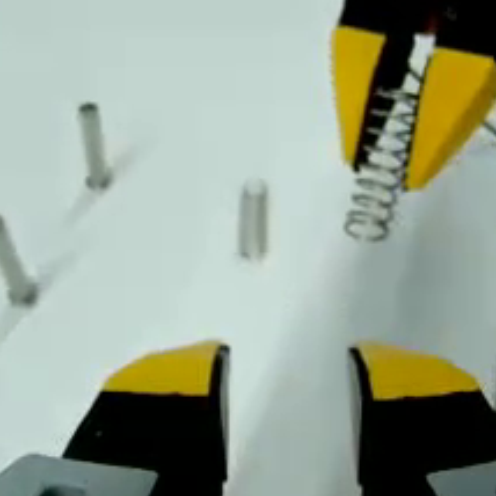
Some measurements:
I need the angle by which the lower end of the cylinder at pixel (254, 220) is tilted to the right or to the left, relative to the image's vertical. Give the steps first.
Ends: lower (252, 258); upper (255, 181)
Result: Left by 2 degrees.
